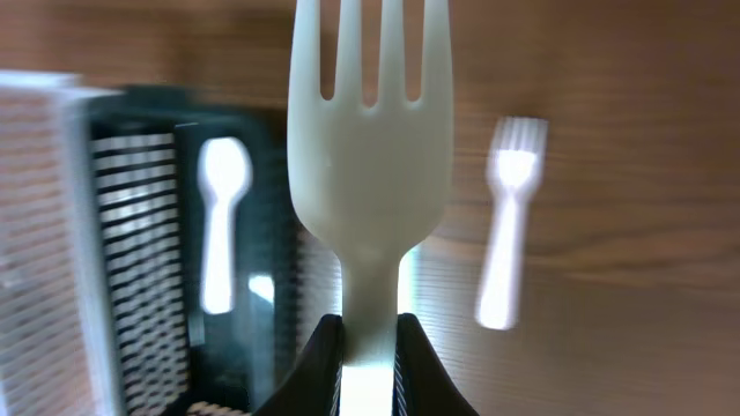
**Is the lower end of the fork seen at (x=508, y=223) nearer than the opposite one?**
nope

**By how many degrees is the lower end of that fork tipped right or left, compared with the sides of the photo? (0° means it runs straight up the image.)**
left by 7 degrees

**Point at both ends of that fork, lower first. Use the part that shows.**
(x=494, y=329) and (x=522, y=117)

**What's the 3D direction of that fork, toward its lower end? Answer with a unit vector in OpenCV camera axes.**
[-0.03, 0.96, 0.26]

